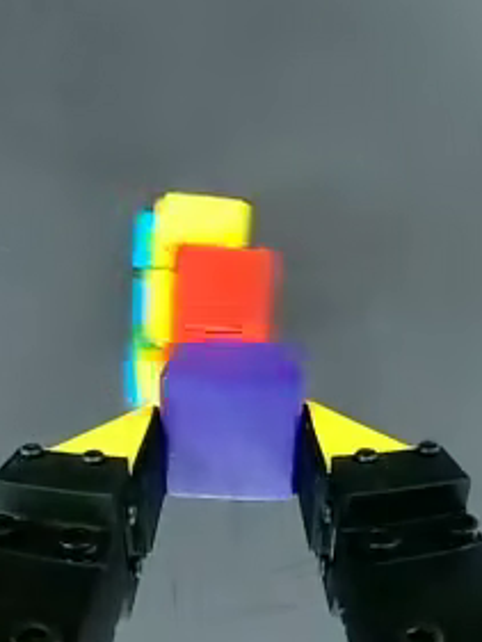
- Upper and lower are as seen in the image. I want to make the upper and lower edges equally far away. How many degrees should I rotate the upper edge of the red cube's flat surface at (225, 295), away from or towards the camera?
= turn it away from the camera by 3 degrees
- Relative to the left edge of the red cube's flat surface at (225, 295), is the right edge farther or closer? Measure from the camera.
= farther
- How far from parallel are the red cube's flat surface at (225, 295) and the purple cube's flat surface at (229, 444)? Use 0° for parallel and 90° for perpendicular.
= 24 degrees
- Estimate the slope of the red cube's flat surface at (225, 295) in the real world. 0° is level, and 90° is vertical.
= 2 degrees
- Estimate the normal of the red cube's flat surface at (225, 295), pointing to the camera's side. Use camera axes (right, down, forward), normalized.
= x=0.30, y=0.10, z=-0.95
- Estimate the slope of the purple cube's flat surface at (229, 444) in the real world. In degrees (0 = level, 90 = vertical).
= 24 degrees
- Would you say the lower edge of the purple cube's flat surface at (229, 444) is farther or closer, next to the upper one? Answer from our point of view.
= farther
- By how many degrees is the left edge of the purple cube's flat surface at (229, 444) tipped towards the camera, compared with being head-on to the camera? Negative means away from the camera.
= -2
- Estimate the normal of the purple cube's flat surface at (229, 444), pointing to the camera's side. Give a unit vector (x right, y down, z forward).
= x=-0.01, y=0.37, z=-0.93
